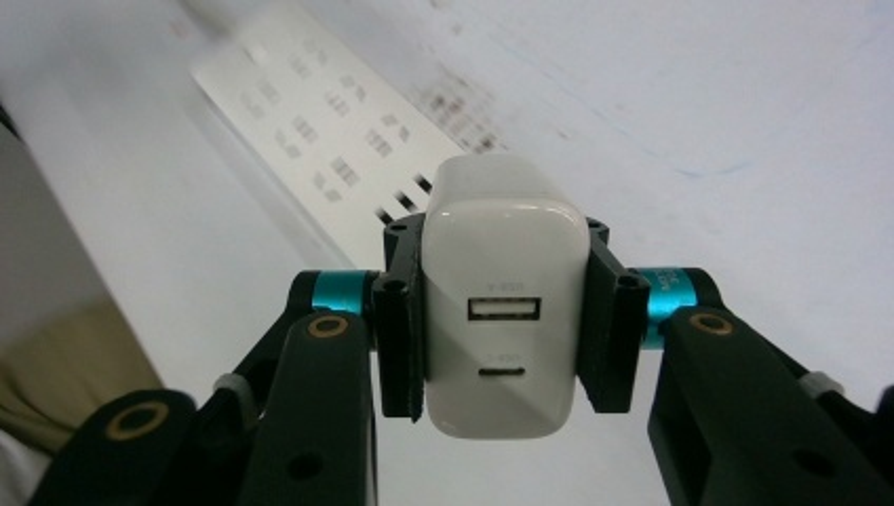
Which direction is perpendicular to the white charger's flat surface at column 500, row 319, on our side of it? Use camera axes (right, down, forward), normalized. [0.00, 0.29, -0.96]
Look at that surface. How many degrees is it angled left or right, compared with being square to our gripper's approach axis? 0 degrees
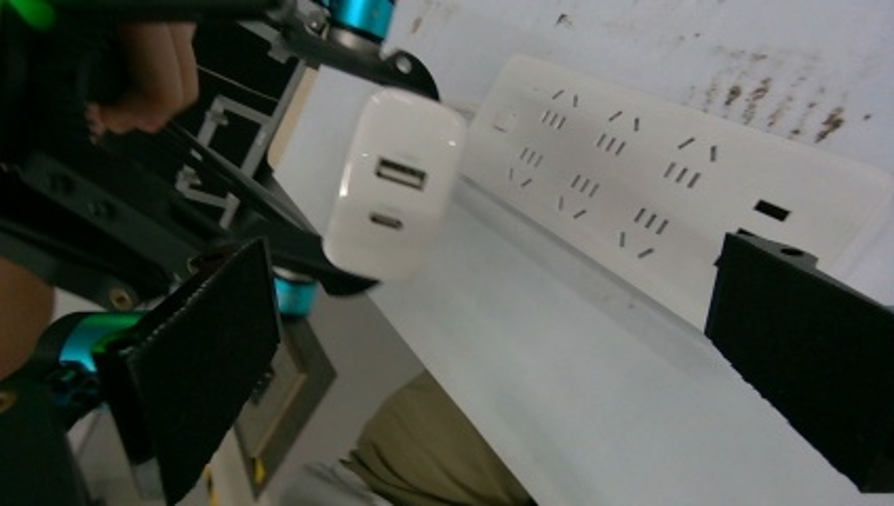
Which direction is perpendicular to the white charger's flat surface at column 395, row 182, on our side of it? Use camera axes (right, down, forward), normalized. [0.14, 0.30, -0.94]
